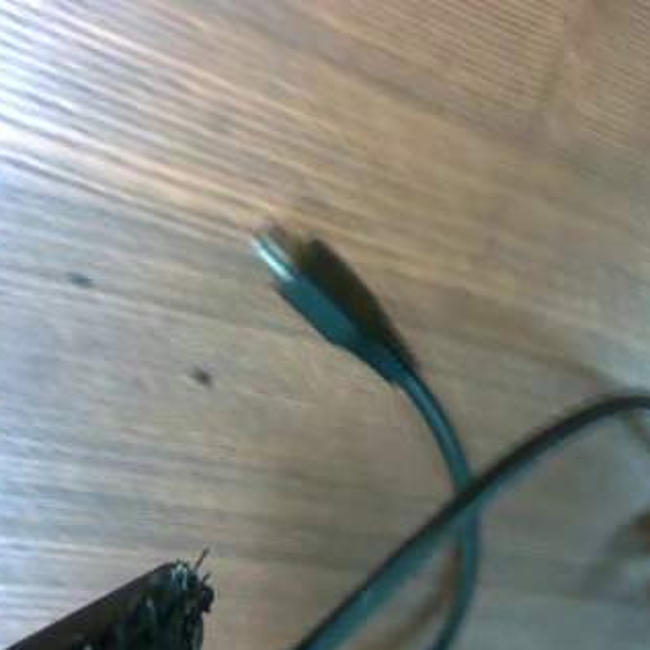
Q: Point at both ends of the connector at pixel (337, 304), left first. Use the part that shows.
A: (262, 230) and (409, 374)
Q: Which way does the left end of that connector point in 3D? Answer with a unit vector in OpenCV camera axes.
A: x=-0.70, y=-0.69, z=-0.18
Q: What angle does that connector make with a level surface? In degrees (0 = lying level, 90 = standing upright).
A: 1°
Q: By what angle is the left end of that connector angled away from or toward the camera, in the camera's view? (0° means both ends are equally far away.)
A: 10° toward
